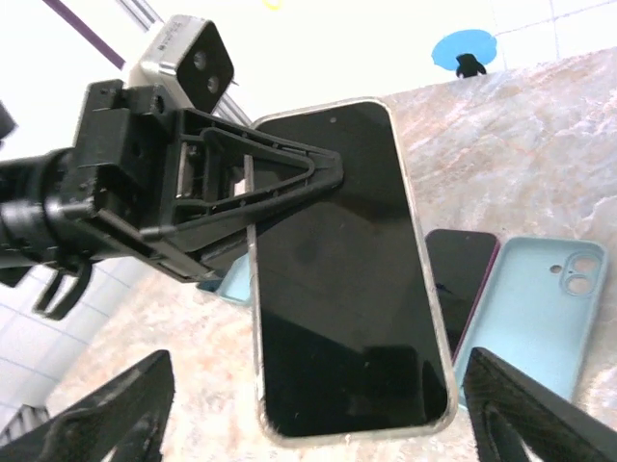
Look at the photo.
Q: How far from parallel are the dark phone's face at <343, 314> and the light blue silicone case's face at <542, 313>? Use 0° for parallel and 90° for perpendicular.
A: 36°.
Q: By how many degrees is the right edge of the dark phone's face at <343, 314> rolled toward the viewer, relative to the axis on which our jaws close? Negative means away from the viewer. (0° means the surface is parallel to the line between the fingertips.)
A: 6
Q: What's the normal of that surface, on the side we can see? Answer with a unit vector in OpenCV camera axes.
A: x=-0.14, y=-0.34, z=-0.93
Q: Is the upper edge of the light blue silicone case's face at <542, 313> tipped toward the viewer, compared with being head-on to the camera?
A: No.
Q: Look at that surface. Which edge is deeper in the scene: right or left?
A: The left edge.
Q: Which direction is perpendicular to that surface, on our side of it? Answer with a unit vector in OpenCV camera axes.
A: x=-0.57, y=-0.59, z=-0.57
